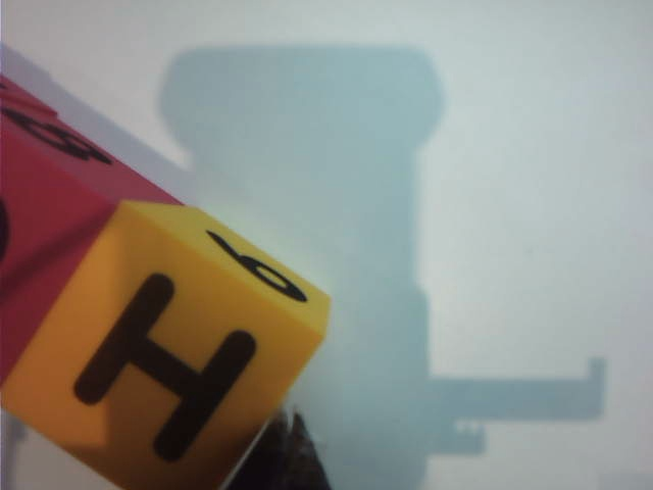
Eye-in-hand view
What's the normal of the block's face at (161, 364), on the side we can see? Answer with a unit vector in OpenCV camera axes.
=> [-0.01, 0.06, -1.00]
